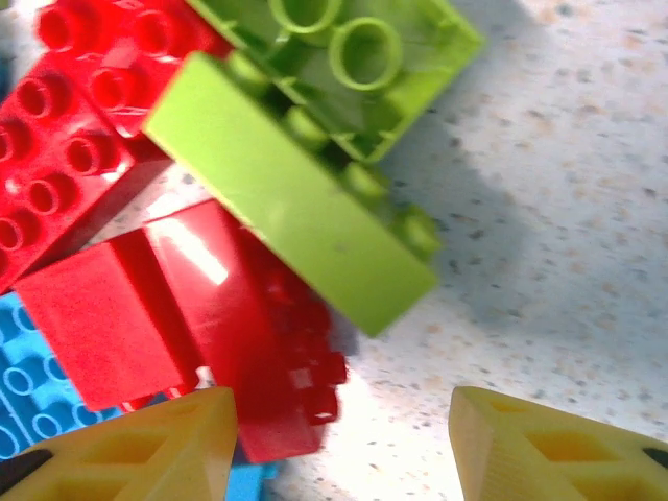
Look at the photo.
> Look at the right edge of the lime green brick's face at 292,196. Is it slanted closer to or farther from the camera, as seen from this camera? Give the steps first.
Normal (right, down, forward): x=-0.17, y=0.26, z=-0.95
Result: closer
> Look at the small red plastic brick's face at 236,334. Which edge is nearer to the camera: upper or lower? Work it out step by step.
Normal (right, down, forward): x=-0.16, y=0.26, z=-0.95
Result: upper
